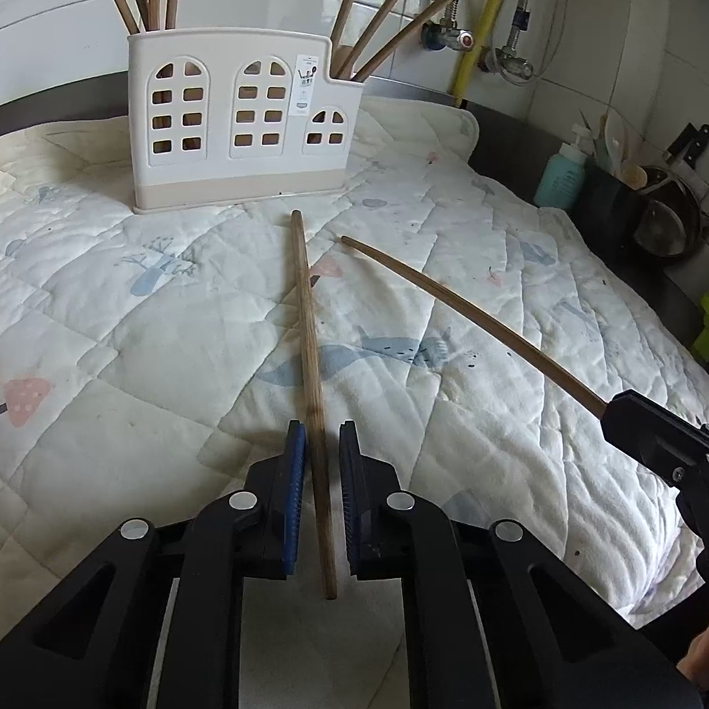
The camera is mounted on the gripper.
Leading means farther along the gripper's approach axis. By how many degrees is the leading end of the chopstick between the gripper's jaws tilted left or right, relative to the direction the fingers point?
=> Left by 6 degrees.
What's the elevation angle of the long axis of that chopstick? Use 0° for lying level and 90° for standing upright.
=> 1 degree.
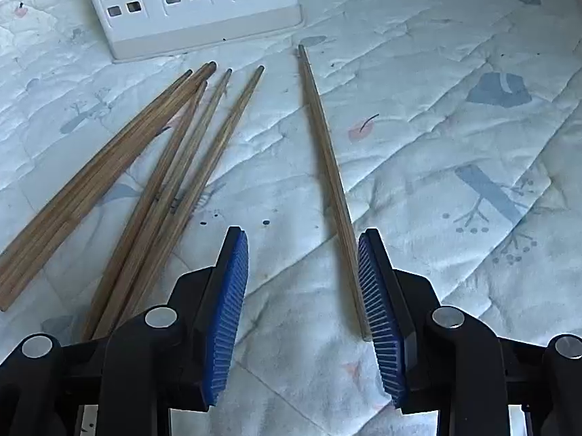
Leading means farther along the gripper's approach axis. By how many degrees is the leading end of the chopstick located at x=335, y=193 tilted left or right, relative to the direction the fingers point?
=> Left by 6 degrees.
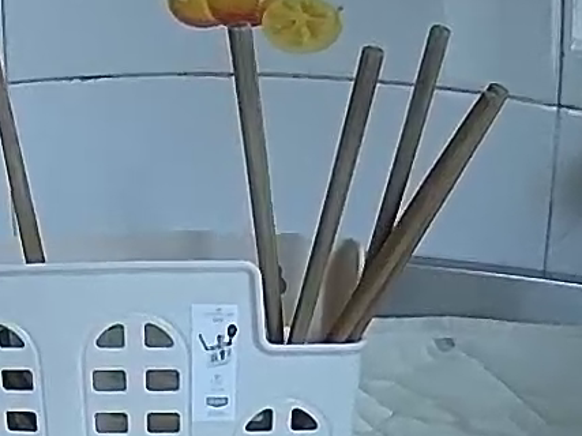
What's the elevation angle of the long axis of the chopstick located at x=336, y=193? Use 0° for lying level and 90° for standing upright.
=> 61 degrees.
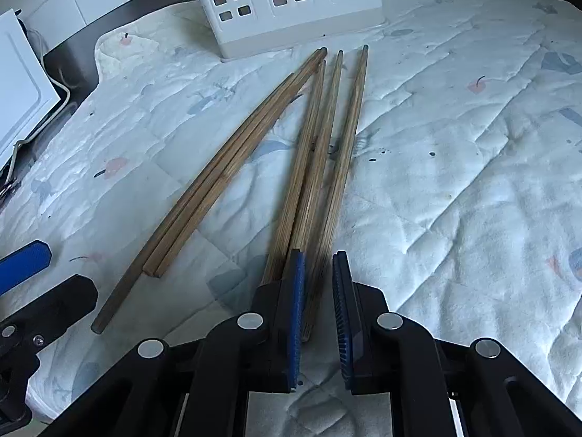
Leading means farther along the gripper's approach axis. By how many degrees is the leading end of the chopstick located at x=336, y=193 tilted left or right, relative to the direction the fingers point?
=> Right by 15 degrees.
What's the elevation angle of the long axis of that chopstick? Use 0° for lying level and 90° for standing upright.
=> 1 degree.
